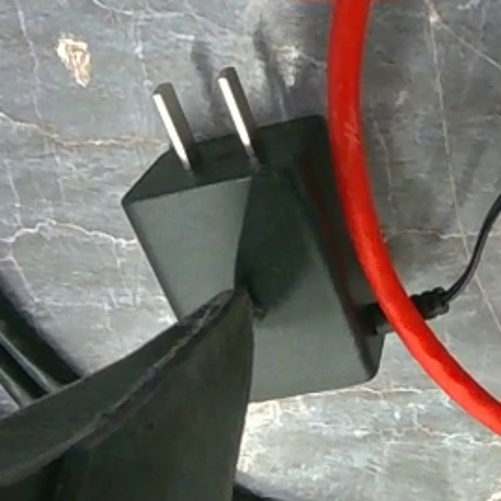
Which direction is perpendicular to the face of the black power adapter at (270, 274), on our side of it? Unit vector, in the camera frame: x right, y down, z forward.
(-0.24, 0.47, -0.85)
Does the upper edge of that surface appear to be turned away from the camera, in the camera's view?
No
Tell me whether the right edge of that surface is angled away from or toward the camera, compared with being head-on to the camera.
Toward the camera
